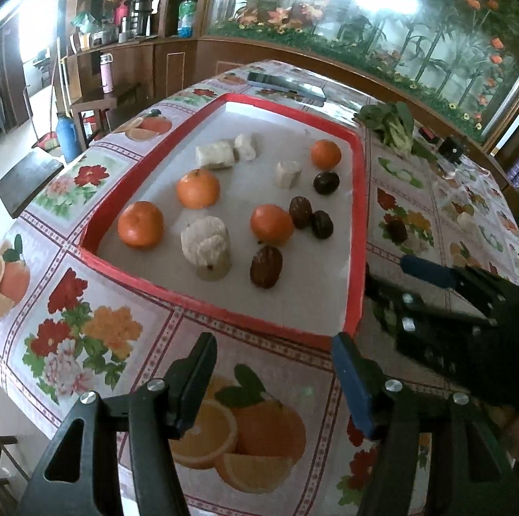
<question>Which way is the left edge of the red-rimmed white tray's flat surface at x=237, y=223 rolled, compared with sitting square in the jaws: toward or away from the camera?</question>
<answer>toward the camera</answer>
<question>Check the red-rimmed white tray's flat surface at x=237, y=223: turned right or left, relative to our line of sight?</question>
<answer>right</answer>
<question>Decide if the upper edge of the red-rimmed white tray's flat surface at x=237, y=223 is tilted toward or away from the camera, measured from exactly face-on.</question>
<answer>away from the camera</answer>
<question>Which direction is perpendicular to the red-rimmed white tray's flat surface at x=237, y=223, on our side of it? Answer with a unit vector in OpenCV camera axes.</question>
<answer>x=0.18, y=-0.52, z=-0.84</answer>
